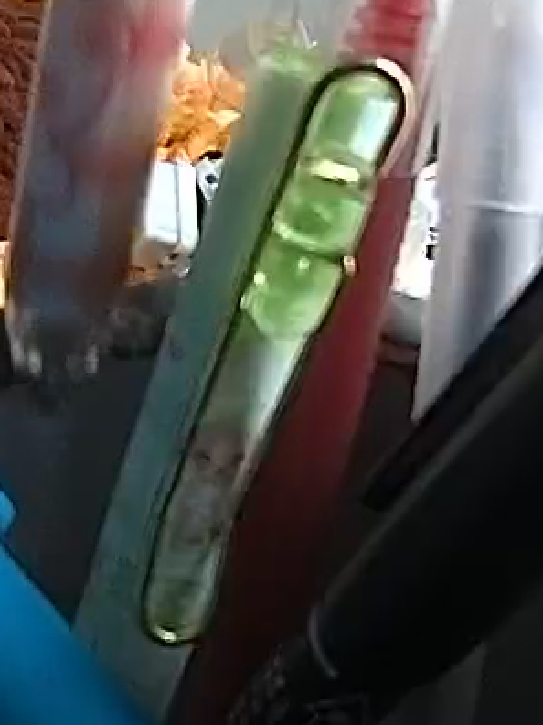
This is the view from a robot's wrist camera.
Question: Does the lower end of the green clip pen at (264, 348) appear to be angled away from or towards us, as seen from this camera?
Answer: Away.

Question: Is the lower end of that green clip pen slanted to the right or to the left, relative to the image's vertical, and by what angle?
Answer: 21 degrees left.

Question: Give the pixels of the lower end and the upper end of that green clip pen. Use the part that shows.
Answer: (153, 641) and (376, 58)

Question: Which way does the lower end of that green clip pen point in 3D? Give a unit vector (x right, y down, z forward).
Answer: (-0.35, 0.92, 0.18)

